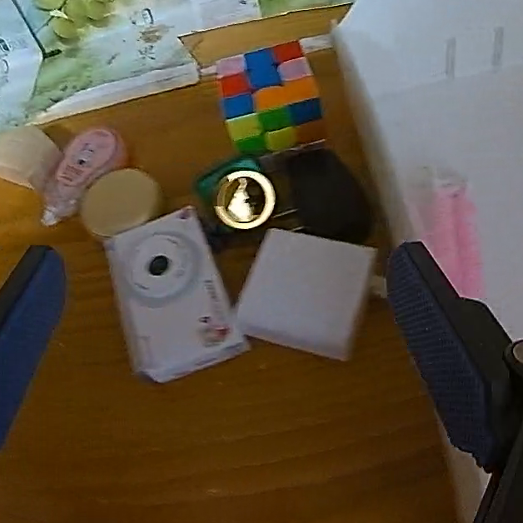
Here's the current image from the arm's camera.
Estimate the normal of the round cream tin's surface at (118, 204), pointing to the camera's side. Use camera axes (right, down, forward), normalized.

[-0.17, -0.46, -0.87]

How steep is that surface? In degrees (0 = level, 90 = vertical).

1°

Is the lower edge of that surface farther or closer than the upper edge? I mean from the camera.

closer

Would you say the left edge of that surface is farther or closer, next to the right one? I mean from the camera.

farther

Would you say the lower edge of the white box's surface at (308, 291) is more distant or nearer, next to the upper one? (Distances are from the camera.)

nearer

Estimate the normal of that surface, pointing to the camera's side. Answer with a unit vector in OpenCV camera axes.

[-0.18, -0.43, -0.88]

